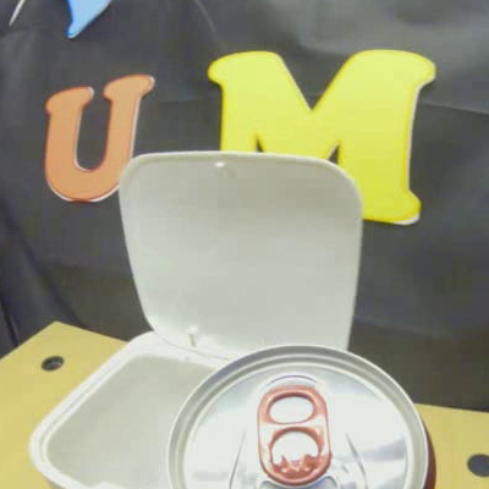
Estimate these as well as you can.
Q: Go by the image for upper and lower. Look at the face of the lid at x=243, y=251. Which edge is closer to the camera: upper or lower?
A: Upper.
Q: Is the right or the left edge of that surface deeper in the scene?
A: Left.
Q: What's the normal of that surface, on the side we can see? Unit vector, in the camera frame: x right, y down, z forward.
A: [-0.39, 0.33, -0.86]
